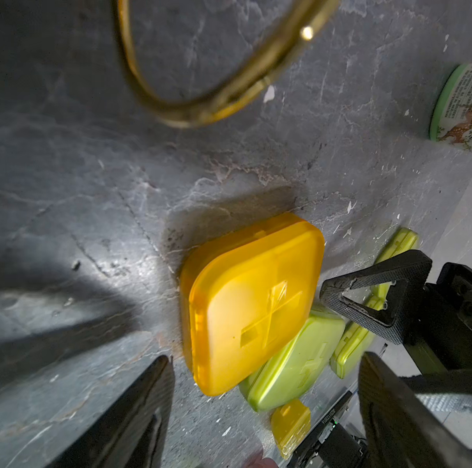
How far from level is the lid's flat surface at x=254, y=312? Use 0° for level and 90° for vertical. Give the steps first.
Normal (right, down, forward): (0.59, 0.41, -0.69)
Up: (0.60, 0.45, -0.66)
Result: 3 degrees

